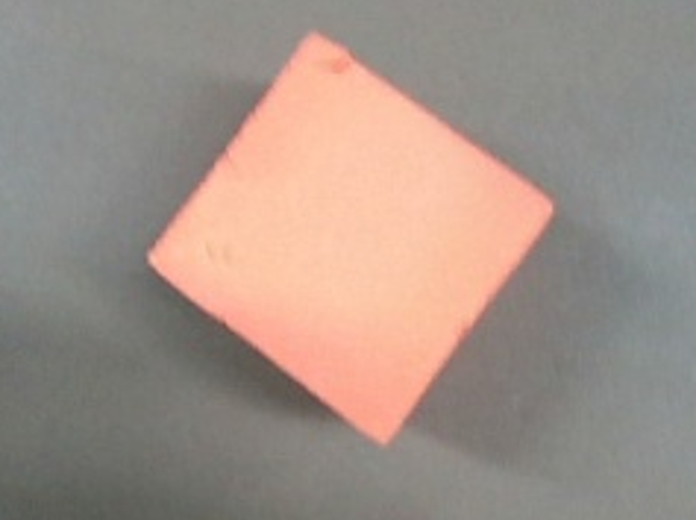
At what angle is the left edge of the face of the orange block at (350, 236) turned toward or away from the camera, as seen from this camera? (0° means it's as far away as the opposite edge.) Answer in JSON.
{"direction": "away", "degrees": 4}

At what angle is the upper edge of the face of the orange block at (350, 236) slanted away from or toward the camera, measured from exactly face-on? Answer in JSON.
{"direction": "away", "degrees": 5}

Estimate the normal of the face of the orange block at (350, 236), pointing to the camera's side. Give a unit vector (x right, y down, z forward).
[-0.07, -0.07, -0.99]

